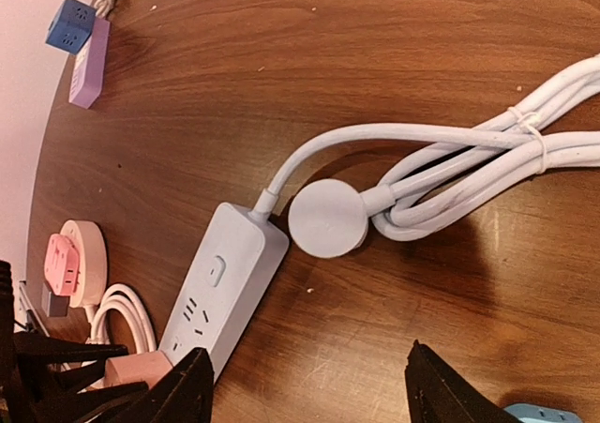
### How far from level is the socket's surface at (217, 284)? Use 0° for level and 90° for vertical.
2°

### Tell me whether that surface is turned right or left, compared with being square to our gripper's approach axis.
left

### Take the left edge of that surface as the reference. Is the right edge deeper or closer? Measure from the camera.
closer

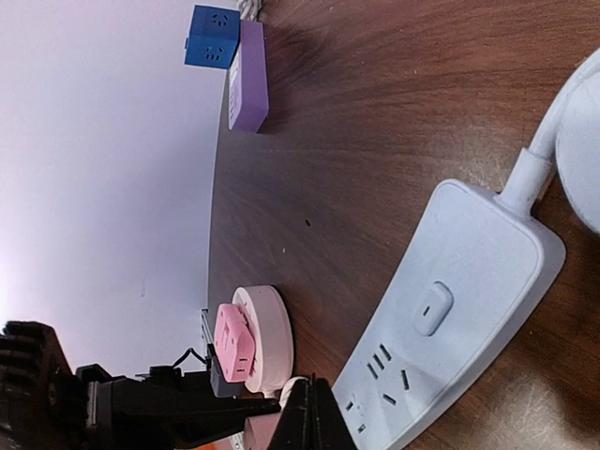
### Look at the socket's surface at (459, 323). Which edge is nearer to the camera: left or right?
the right edge

